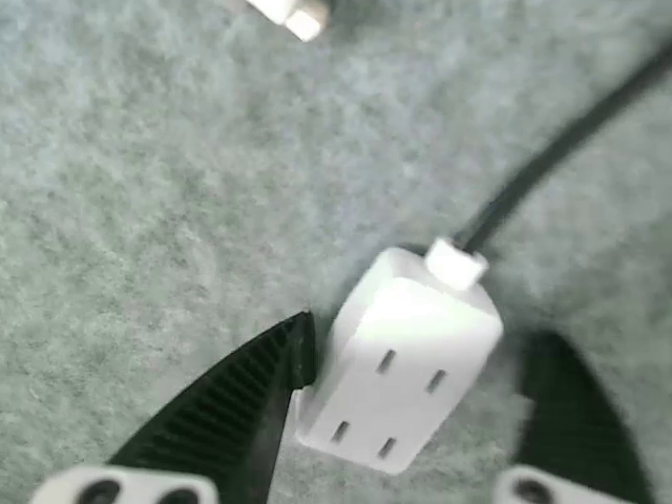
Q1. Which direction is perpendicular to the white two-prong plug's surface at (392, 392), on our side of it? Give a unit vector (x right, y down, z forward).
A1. [-0.09, 0.42, -0.90]

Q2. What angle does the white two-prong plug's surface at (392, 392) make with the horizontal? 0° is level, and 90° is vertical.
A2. 6 deg

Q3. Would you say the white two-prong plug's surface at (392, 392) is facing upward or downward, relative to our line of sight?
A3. down

